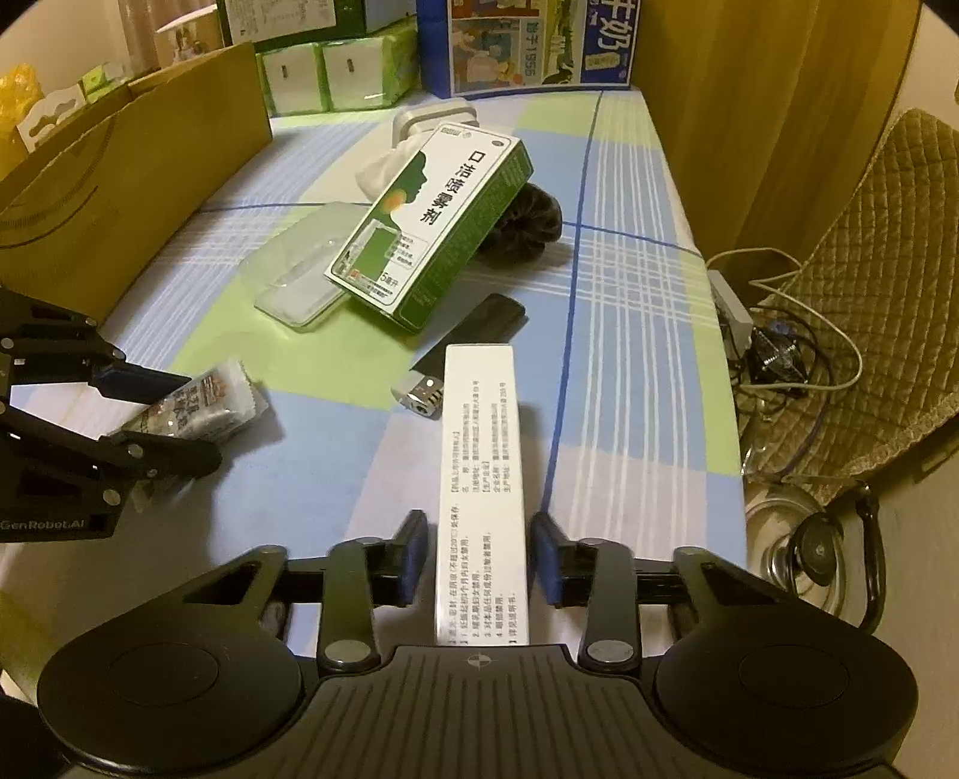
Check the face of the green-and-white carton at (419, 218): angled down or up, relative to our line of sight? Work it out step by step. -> Normal (right, down, forward): [-0.30, -0.20, -0.93]
Result: up
